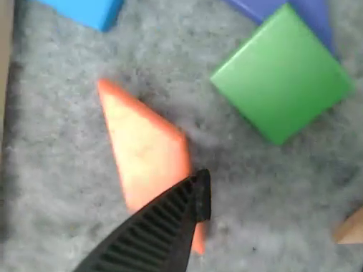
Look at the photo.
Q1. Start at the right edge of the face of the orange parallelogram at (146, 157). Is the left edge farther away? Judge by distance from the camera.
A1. Yes.

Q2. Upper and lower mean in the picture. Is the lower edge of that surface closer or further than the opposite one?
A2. Further.

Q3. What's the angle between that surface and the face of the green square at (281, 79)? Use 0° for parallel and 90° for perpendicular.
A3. 9 degrees.

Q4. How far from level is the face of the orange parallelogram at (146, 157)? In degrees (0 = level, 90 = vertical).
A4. 5 degrees.

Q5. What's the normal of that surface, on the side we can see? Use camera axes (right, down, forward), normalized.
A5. (-0.21, 0.26, -0.94)

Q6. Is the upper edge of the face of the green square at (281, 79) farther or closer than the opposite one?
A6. Closer.

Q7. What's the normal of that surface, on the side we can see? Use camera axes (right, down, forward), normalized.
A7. (-0.28, 0.38, -0.88)

